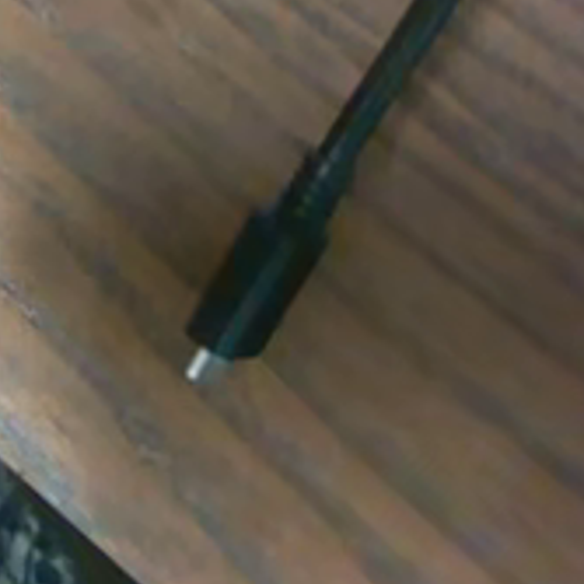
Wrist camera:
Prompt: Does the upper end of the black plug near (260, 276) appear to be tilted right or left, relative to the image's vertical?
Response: right

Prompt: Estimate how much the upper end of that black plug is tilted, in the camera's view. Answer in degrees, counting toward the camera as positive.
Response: -11

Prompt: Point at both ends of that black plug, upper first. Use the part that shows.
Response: (329, 168) and (193, 381)

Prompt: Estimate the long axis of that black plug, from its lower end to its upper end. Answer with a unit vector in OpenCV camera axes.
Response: [0.49, -0.85, 0.18]

